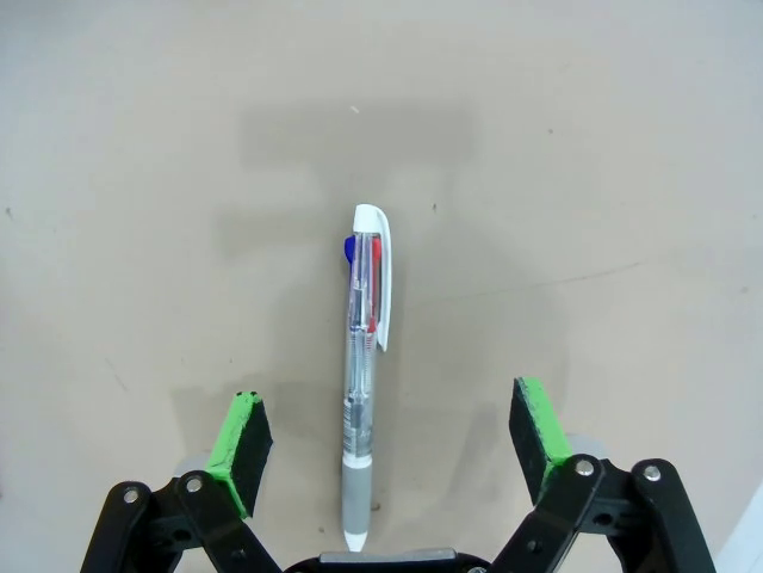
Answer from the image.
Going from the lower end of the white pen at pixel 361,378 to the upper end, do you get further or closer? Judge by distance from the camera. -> Closer.
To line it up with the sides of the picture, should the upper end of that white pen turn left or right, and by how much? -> Turn it left by 3°.
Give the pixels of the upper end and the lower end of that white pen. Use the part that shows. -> 373,205 and 352,550
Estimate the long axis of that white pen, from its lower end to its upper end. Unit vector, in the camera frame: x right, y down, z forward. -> x=0.07, y=-0.98, z=-0.20
